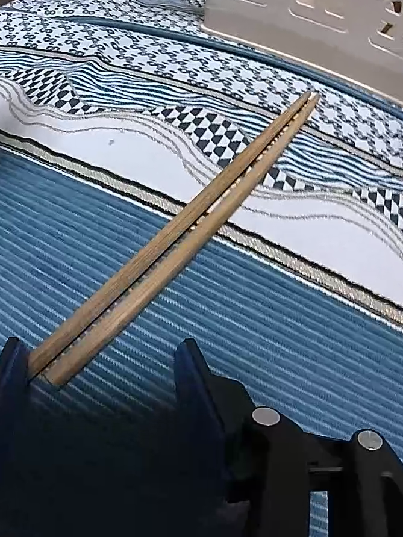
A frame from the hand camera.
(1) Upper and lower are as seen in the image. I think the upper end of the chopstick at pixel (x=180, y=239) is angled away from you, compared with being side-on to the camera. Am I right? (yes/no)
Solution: Yes
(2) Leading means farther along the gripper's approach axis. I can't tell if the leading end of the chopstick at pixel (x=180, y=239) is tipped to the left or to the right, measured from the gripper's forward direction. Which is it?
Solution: Right
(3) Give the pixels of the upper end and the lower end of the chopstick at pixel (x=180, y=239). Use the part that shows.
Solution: (x=316, y=93) and (x=35, y=380)
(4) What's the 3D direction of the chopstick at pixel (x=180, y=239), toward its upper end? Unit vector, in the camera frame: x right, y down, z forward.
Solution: [0.59, -0.65, 0.48]
